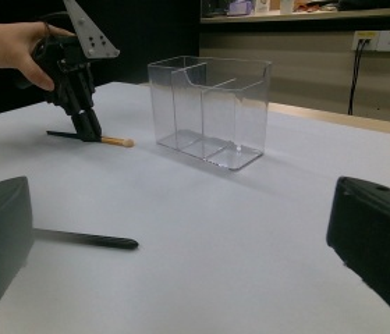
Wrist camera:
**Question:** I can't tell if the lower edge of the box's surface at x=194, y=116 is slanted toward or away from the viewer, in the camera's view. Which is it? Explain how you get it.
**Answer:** Normal (right, down, forward): [-0.66, 0.39, -0.64]
Result: Away

